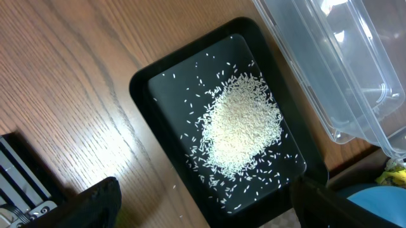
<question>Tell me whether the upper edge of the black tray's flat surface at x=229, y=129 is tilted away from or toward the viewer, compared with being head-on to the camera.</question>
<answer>Toward</answer>
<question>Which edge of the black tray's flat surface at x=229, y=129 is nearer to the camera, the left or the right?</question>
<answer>Left</answer>
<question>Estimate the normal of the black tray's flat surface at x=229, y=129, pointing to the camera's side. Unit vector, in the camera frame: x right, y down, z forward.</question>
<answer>(0.09, 0.10, -0.99)</answer>
